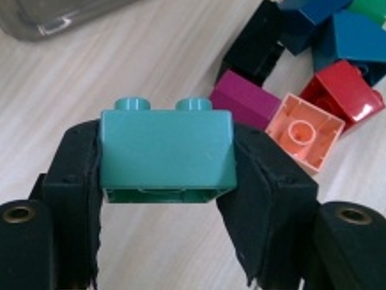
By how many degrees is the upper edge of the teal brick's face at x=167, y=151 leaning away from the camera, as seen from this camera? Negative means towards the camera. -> 11
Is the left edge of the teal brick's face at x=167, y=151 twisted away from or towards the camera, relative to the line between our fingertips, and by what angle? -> 2 degrees away from the camera.
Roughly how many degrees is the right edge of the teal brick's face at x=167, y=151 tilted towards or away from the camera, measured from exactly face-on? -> 3 degrees away from the camera.
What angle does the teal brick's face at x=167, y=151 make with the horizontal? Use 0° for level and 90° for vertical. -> 8 degrees.
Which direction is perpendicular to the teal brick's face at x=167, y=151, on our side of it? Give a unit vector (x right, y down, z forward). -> x=0.12, y=-0.20, z=-0.97
